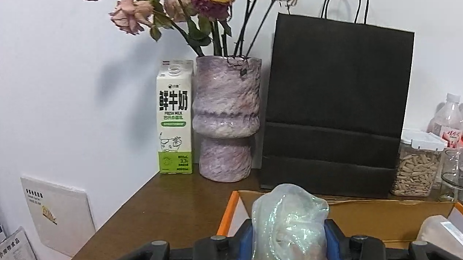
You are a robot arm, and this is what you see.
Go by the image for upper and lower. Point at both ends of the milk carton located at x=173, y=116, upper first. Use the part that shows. x=173, y=59 and x=175, y=173
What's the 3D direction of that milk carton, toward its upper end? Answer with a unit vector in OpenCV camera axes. (0.02, -0.98, -0.22)
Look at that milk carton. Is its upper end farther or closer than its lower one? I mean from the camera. closer
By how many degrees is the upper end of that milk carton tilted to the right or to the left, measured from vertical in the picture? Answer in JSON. {"direction": "left", "degrees": 1}
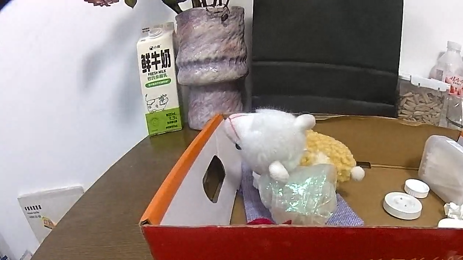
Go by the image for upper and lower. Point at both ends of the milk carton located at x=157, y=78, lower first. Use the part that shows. x=166, y=132 and x=152, y=25
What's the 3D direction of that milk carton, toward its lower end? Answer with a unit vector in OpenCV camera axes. (0.12, 0.96, 0.26)
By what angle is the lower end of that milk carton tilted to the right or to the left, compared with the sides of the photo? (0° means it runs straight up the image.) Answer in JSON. {"direction": "right", "degrees": 8}
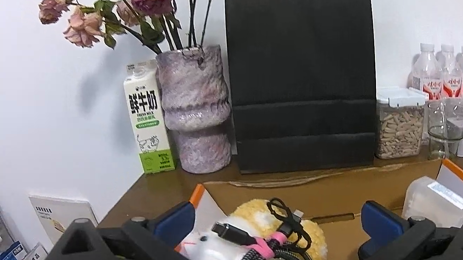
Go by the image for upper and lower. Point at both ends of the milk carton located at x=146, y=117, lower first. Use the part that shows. x=160, y=172 and x=137, y=62
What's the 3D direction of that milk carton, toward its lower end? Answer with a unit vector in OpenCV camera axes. (0.14, 0.95, 0.26)
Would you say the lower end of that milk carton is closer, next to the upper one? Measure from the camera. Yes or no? no
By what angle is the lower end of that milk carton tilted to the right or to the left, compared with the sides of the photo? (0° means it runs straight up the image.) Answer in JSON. {"direction": "right", "degrees": 11}
